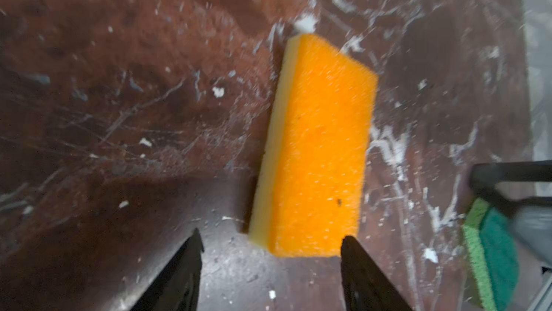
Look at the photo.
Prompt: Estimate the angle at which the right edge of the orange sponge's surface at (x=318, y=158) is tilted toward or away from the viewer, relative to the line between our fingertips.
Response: Away by 34°

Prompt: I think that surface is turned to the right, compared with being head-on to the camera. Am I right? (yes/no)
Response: Yes

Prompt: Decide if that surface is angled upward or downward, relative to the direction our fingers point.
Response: Up

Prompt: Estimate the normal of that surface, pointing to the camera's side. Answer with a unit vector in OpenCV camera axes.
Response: [0.58, 0.08, -0.81]

